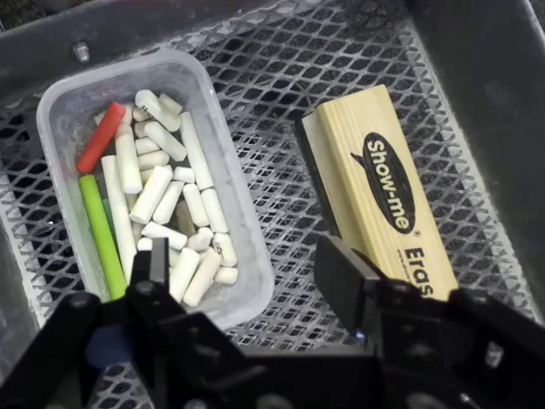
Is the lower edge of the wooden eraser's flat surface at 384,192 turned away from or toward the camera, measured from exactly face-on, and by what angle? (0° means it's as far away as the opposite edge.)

6° toward

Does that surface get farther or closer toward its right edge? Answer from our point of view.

Farther

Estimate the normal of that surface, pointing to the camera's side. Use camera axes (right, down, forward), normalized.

[0.25, -0.07, -0.97]

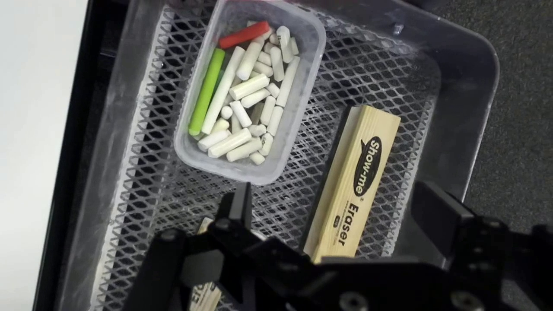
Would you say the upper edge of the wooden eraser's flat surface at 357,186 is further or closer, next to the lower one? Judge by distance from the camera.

Closer

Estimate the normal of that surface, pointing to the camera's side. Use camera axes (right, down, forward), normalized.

[0.18, 0.10, -0.98]

